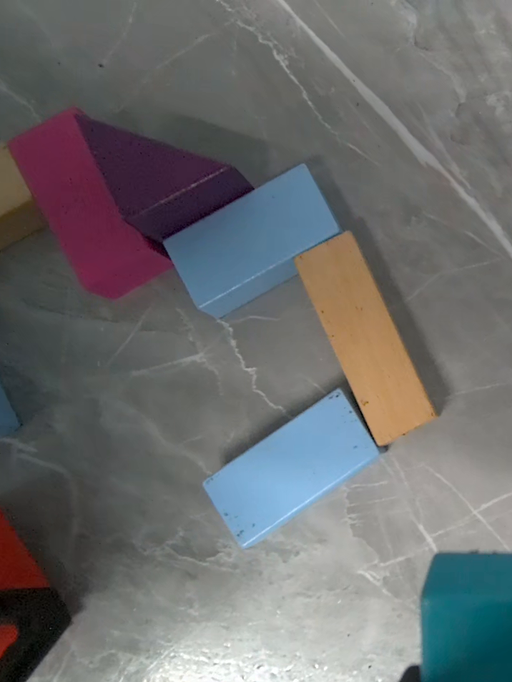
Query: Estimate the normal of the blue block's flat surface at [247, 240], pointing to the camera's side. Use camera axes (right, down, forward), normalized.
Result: x=-0.37, y=-0.18, z=-0.91
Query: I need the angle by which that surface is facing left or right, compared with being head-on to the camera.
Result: Left by 23°
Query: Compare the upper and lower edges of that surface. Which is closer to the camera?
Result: The lower edge
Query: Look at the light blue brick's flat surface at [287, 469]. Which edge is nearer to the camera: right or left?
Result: The right edge
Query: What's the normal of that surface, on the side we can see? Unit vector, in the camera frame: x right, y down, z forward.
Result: x=-0.39, y=-0.20, z=-0.90
